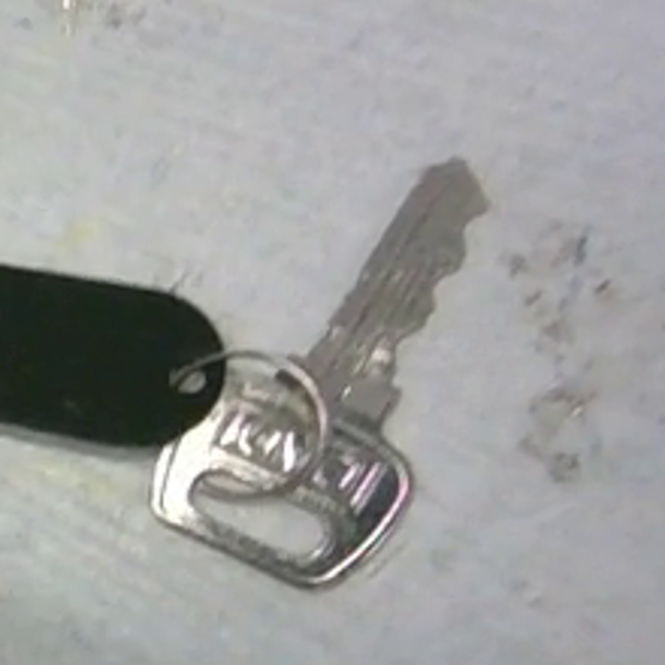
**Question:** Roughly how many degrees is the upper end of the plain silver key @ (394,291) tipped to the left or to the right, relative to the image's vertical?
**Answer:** 29 degrees to the right

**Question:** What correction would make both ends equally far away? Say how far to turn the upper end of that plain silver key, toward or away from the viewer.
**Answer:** turn it 19 degrees toward the viewer

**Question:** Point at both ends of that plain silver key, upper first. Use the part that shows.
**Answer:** (465,162) and (327,413)

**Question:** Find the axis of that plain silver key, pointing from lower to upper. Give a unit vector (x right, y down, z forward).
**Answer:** x=0.38, y=-0.88, z=0.30

